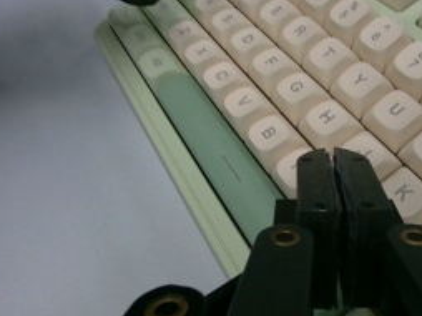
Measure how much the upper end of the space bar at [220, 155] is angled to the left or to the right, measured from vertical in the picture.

Left by 35°

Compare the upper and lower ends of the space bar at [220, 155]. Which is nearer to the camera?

Lower

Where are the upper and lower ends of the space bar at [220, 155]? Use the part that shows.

[167, 78] and [271, 228]

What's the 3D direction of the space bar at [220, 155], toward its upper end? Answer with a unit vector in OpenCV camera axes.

(-0.43, -0.66, 0.62)

